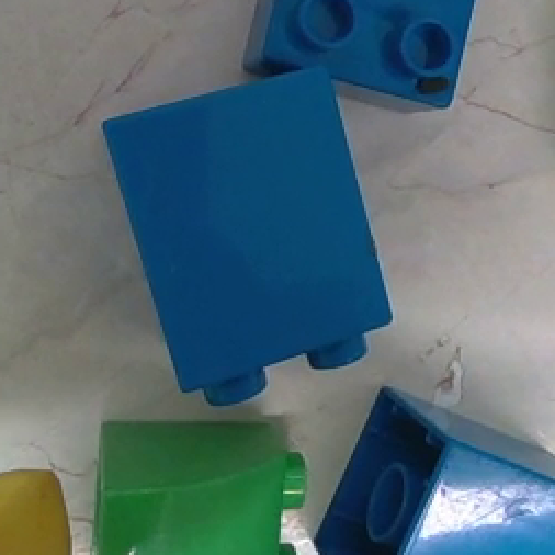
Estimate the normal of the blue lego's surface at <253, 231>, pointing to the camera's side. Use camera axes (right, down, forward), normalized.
x=0.18, y=0.12, z=-0.98
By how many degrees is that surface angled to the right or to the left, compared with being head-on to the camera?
right by 9 deg
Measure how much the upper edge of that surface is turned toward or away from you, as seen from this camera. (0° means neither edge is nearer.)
toward by 4 deg
